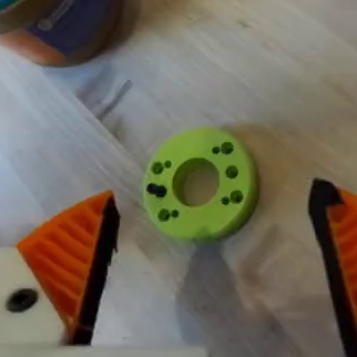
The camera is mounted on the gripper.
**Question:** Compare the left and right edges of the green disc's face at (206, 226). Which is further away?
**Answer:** left

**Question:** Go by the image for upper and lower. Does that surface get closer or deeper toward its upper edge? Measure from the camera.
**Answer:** deeper

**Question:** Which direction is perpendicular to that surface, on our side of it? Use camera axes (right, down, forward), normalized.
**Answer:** [-0.33, -0.32, -0.89]

